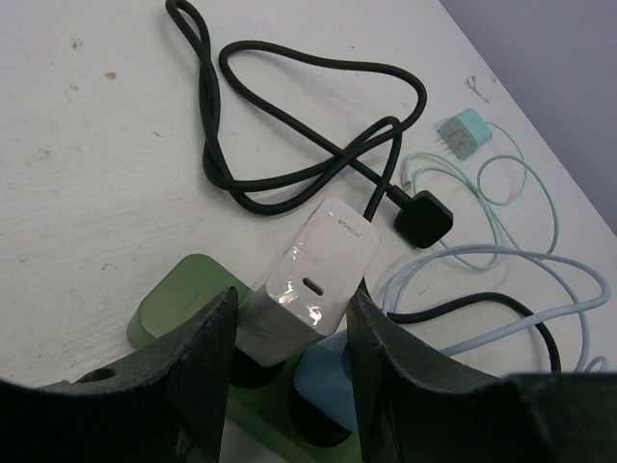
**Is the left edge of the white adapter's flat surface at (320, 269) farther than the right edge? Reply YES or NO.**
NO

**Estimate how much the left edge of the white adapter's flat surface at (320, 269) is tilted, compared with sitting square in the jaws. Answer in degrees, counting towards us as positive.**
23

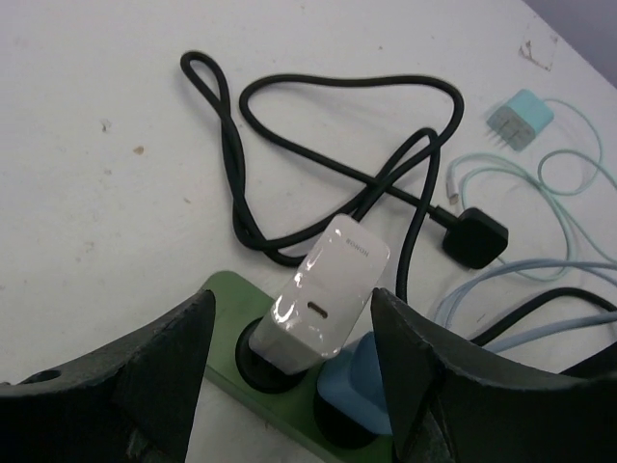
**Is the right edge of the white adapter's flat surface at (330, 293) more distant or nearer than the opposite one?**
more distant

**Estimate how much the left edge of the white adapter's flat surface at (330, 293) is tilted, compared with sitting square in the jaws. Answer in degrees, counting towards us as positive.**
13

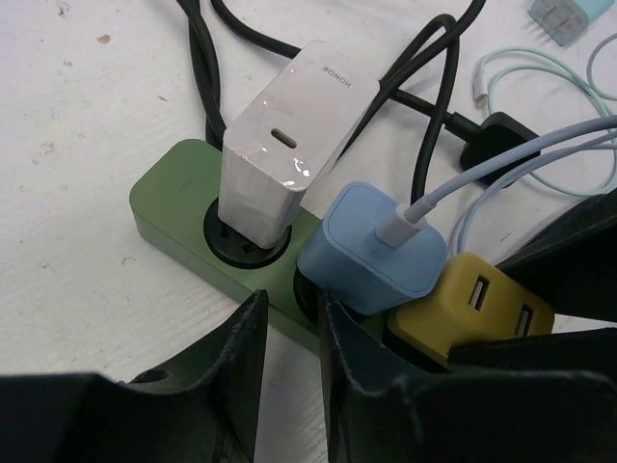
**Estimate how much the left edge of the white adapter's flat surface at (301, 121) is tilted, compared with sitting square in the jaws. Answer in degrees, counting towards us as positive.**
10

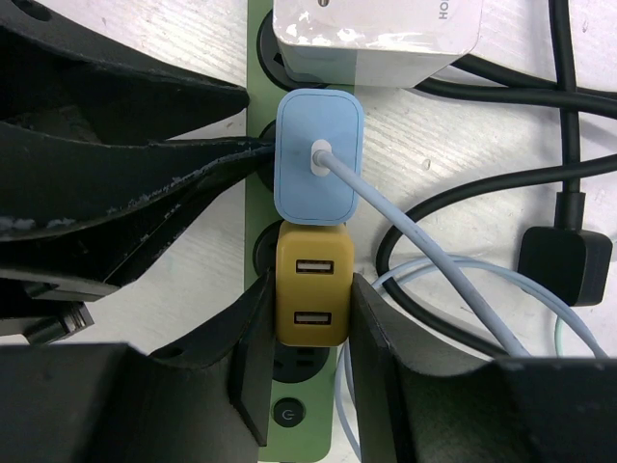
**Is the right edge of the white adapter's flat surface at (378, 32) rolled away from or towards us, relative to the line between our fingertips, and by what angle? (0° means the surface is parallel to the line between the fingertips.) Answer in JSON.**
{"direction": "towards", "degrees": 7}

